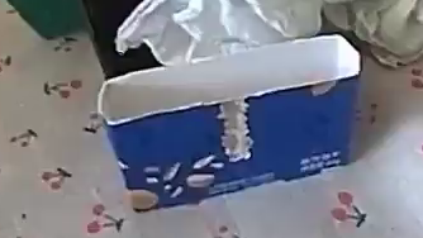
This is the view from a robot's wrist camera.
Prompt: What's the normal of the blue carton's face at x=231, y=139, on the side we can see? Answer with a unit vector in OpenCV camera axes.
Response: [0.22, 0.73, -0.65]

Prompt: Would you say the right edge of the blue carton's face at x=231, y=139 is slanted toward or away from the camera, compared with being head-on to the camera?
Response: Away.

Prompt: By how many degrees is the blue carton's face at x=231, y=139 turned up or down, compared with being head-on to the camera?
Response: 50 degrees down.

